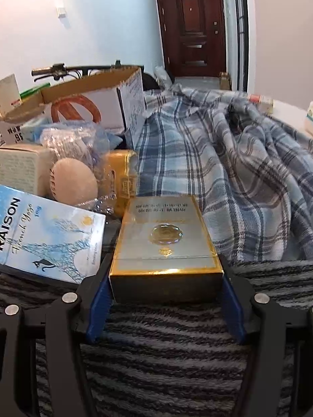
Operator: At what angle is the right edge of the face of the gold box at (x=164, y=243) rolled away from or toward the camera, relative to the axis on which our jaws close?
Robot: 1° away
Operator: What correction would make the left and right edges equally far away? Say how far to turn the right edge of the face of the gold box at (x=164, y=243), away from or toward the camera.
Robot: Turn it 2° toward the camera
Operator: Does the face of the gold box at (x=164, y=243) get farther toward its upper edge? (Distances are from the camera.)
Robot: Yes
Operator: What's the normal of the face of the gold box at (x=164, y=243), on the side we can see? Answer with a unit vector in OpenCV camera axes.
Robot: x=0.00, y=-0.88, z=-0.47
